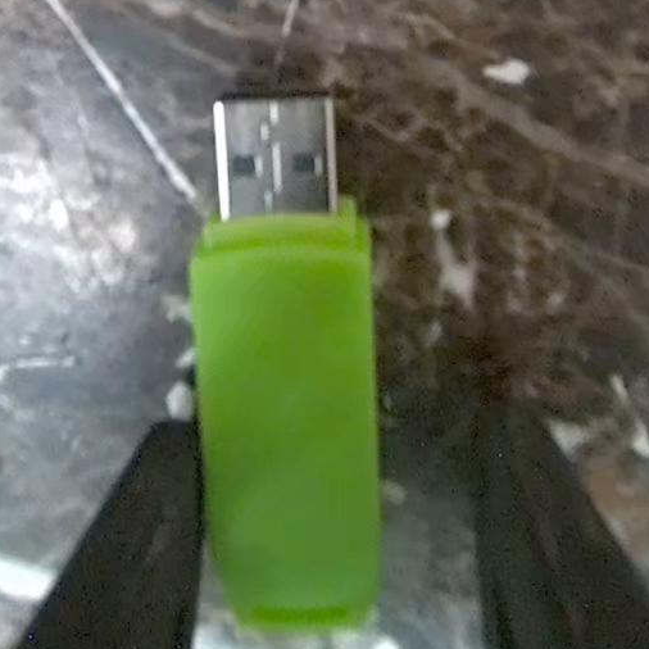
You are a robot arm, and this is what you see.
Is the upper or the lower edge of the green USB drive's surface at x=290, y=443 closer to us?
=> The upper edge
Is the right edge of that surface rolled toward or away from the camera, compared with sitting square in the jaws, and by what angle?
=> 3° away from the camera
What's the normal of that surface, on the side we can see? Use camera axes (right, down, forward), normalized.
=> [0.02, 0.46, -0.89]
